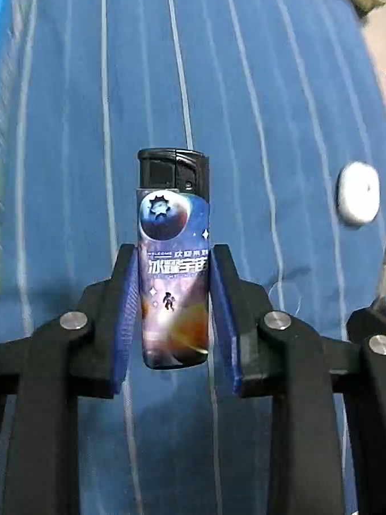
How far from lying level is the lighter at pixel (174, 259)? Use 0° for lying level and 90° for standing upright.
13 deg
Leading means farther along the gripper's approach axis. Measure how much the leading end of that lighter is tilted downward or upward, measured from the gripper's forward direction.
Upward by 70 deg
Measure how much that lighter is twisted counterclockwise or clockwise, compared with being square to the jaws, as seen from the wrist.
Clockwise by 2 deg
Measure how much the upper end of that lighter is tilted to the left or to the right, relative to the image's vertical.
To the right by 2 deg
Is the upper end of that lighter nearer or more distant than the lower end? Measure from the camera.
Nearer
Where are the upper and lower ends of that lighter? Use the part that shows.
(179, 149) and (169, 369)
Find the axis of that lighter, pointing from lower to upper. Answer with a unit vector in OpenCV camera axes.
[0.04, -0.98, -0.18]
